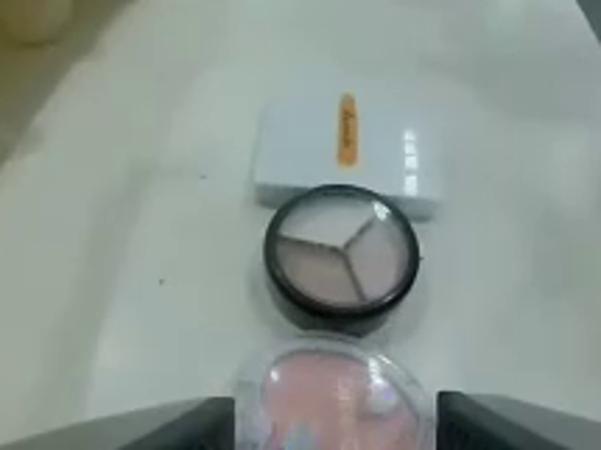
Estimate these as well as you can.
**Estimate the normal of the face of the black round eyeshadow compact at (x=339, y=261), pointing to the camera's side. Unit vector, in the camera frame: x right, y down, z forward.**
[0.05, -0.56, -0.83]

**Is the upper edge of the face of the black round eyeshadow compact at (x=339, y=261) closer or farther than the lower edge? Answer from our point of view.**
farther

